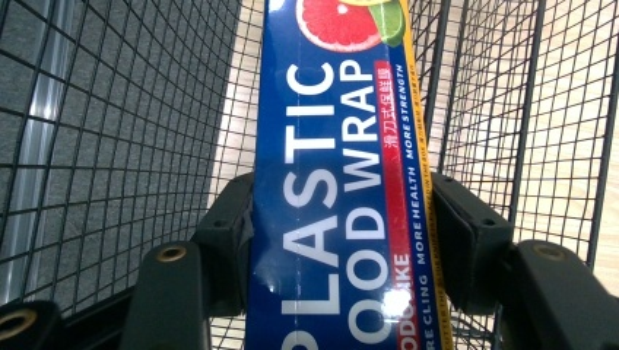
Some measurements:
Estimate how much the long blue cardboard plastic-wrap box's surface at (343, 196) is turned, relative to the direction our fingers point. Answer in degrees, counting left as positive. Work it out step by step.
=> Normal (right, down, forward): x=-0.04, y=-0.29, z=-0.96
Fingers: x=0.00, y=-0.30, z=0.95
Result: 2
